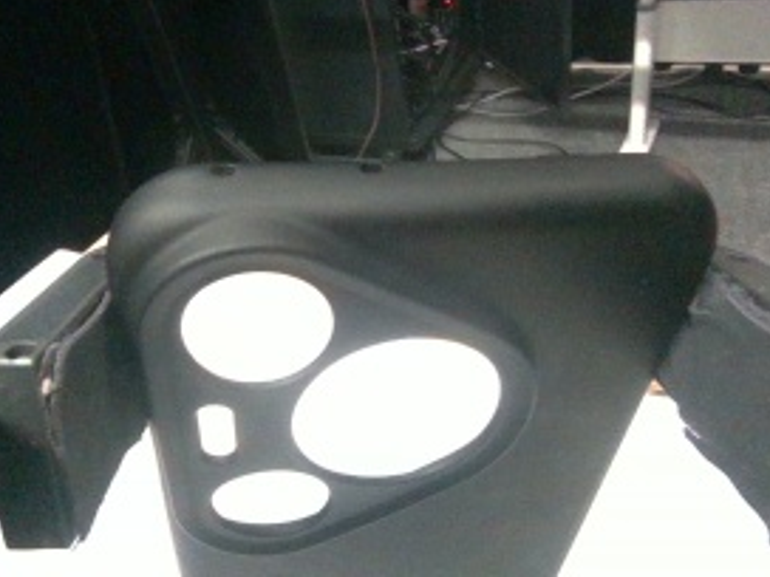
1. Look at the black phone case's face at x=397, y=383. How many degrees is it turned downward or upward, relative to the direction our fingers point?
Downward by 8°
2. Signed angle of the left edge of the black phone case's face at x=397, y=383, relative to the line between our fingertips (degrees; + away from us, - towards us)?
-7
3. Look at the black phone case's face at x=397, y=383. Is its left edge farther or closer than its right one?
Closer
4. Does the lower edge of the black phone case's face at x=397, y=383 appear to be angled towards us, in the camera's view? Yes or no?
No
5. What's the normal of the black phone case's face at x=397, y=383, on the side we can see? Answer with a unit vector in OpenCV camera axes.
[0.18, 0.50, -0.84]
